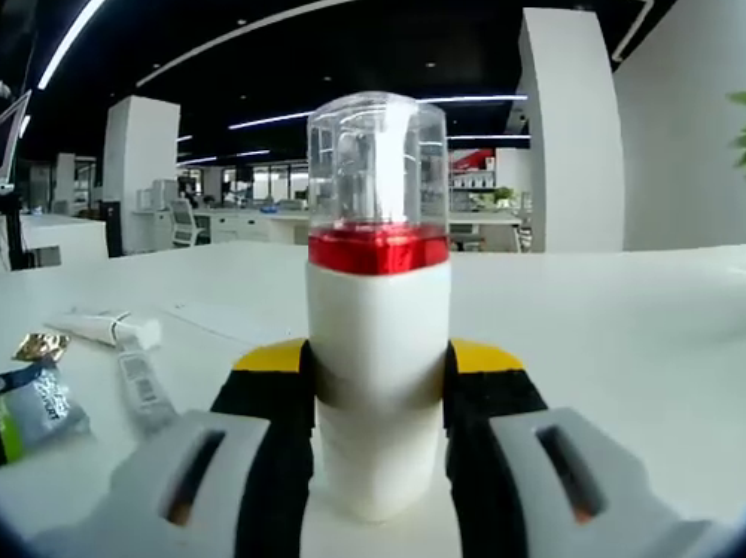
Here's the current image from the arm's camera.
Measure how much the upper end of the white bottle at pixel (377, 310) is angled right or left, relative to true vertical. 0°
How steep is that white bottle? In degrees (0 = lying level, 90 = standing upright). 87°
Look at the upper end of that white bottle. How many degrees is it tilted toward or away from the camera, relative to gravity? 3° away from the camera
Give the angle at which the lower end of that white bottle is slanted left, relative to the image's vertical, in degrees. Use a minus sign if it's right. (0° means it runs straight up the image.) 0
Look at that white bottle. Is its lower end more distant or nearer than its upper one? more distant
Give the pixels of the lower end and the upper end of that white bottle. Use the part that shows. (375, 521) and (378, 93)
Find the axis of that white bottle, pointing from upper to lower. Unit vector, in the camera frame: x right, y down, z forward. [-0.01, 0.98, 0.21]
